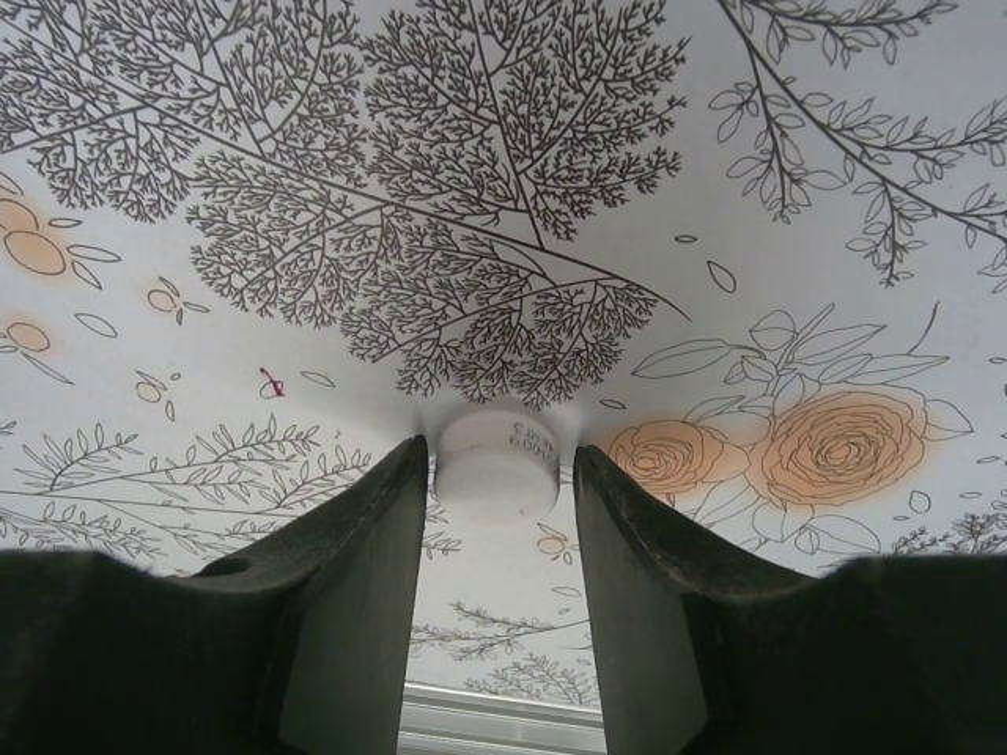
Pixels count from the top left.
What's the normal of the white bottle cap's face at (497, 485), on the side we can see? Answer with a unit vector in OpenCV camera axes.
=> [-0.02, 0.55, -0.83]
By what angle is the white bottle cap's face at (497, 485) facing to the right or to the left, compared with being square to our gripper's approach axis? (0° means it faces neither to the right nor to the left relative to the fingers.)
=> 0 degrees
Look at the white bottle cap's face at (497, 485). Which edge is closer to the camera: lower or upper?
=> the upper edge
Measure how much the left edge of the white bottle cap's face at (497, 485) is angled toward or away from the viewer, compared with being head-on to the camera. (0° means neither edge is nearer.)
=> 2 degrees away from the viewer
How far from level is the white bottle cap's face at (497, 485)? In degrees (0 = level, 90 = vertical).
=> 6 degrees
